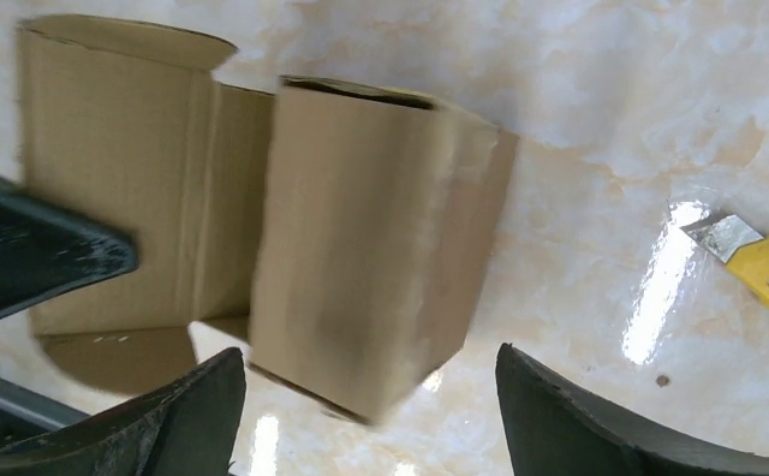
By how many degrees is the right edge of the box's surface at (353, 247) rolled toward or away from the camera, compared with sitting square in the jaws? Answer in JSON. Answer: {"direction": "toward", "degrees": 26}
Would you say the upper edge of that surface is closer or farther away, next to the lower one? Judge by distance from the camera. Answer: Closer
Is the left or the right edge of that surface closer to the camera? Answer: The right edge
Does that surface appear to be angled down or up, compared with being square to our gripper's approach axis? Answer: Up
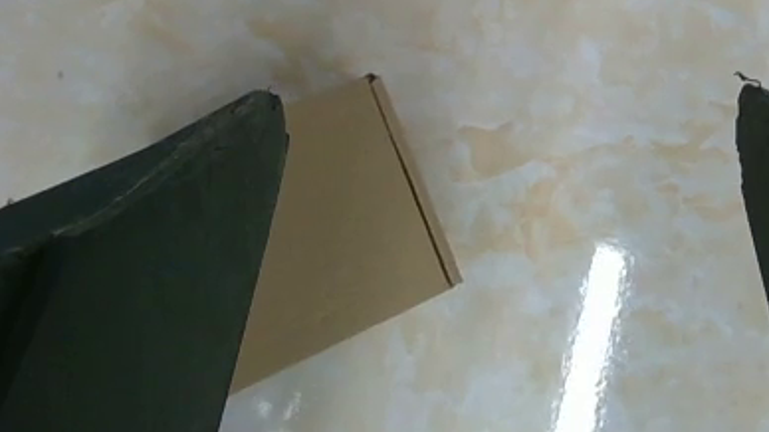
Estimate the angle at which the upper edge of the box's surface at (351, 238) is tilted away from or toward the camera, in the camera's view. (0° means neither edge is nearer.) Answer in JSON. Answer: {"direction": "toward", "degrees": 6}
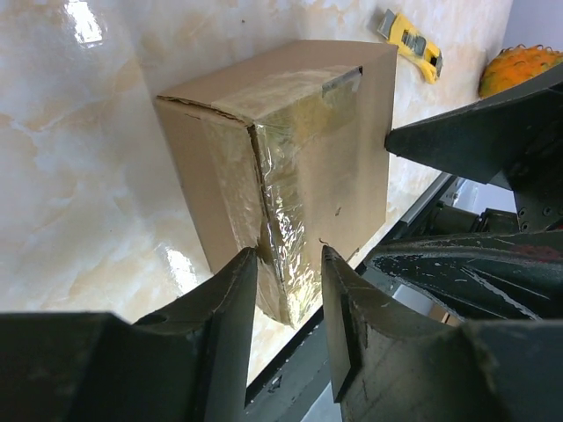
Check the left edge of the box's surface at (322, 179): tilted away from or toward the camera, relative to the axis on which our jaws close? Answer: Toward
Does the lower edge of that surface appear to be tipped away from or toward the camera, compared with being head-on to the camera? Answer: Away
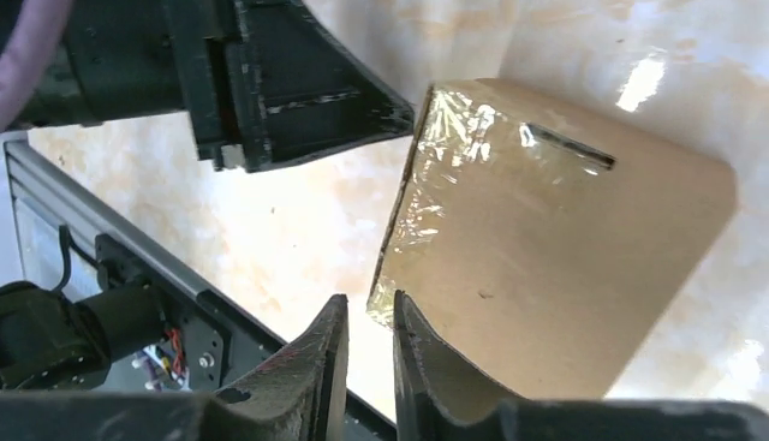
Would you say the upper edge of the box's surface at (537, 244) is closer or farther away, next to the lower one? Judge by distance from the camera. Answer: Closer
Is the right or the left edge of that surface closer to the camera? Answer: The right edge
